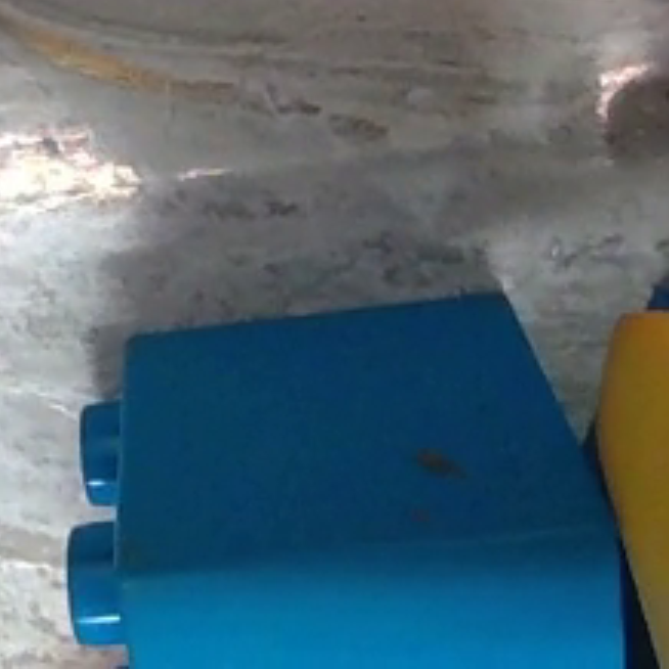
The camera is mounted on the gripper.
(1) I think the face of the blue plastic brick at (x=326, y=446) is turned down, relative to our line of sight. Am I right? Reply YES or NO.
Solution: NO
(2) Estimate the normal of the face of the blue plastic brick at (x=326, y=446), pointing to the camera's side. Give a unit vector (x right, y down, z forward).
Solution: [-0.07, -0.83, -0.55]
